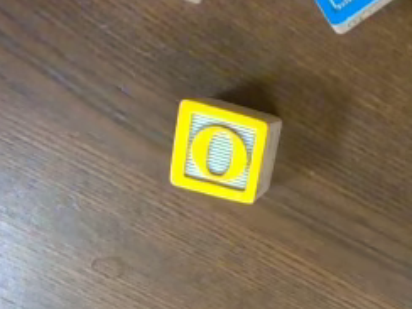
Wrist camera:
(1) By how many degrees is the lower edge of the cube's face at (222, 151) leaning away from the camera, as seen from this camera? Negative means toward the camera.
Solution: 7
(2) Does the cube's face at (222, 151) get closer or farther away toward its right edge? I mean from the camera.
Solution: Closer.
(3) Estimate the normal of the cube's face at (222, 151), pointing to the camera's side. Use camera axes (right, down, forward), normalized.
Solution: (-0.28, 0.12, -0.95)
